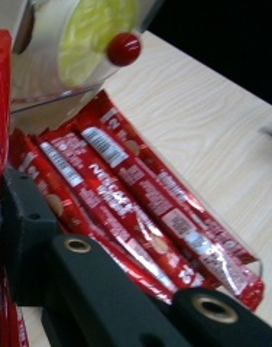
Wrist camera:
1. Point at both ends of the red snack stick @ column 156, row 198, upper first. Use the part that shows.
column 80, row 116 and column 259, row 307
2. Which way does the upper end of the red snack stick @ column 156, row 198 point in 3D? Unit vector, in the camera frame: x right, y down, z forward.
[-0.63, -0.77, 0.12]
